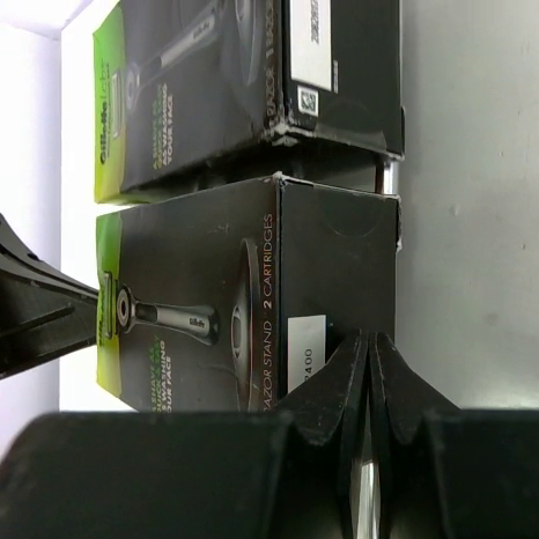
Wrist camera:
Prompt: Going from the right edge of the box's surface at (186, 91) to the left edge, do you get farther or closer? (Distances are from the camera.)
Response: farther

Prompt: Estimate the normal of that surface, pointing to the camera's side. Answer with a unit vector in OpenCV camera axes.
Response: (-0.84, 0.01, -0.54)

